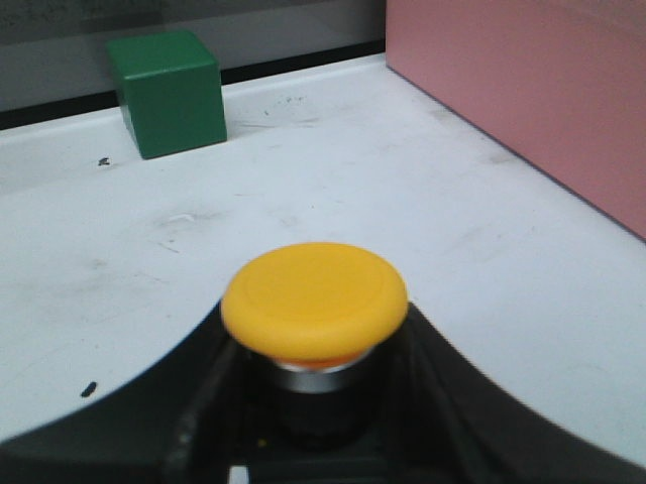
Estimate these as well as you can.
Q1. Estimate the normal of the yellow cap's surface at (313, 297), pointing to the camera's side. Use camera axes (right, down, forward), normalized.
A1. x=0.02, y=-0.84, z=-0.54

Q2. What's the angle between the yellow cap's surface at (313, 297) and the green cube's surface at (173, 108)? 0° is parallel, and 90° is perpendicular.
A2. 80°.

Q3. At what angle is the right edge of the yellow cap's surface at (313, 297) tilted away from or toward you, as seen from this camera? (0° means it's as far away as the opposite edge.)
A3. 1° away.

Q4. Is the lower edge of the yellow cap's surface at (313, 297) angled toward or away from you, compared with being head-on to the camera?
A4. Toward.

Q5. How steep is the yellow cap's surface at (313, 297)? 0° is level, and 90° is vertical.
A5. 11°.

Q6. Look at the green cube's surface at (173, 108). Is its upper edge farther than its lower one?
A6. Nope.

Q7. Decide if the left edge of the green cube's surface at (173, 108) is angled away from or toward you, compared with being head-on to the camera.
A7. Toward.

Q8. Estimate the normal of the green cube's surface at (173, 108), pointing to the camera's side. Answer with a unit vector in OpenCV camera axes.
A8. x=0.45, y=0.63, z=-0.63

